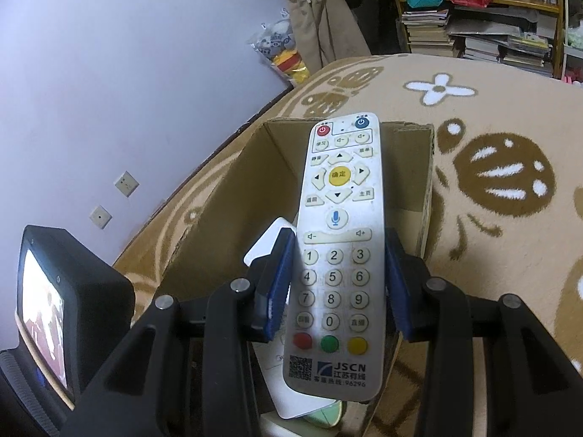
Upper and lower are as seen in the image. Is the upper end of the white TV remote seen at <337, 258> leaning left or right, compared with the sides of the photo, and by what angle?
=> 3° right
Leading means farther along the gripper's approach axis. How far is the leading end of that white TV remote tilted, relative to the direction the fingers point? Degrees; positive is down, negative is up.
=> -43
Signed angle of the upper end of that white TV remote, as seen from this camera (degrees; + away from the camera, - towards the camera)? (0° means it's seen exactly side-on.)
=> 17
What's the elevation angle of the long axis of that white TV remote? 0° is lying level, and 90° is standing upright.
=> 10°
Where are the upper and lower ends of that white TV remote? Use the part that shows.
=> <343, 112> and <331, 400>
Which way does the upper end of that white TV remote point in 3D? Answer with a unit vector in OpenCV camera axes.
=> [0.12, -0.93, 0.34]
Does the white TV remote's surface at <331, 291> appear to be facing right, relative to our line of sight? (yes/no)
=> no
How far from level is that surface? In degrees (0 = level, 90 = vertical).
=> 11°
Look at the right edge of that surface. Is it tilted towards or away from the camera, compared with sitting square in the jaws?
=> towards
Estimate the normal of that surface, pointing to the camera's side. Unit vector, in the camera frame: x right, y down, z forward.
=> [-0.44, -0.35, -0.83]
